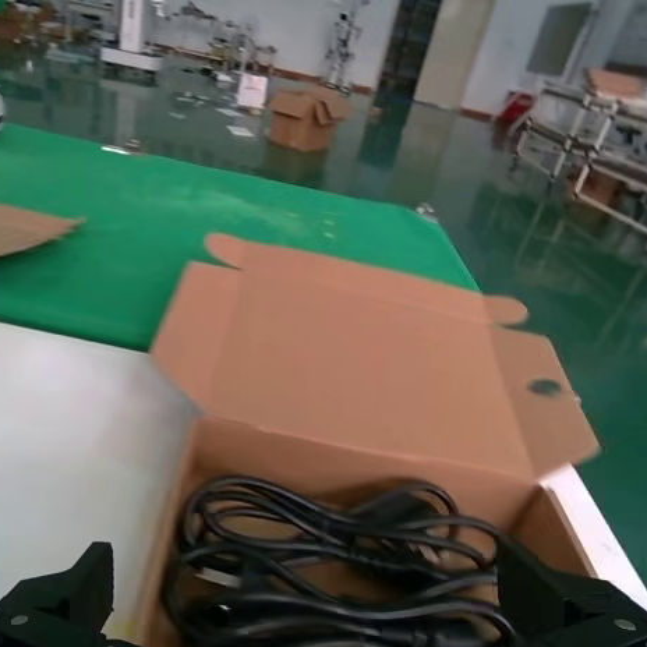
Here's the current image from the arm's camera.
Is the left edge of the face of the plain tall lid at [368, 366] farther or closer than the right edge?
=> Closer.
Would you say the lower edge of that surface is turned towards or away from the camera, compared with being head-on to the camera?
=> Towards the camera.
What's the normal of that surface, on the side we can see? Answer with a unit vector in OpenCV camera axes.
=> [0.23, -0.77, -0.59]
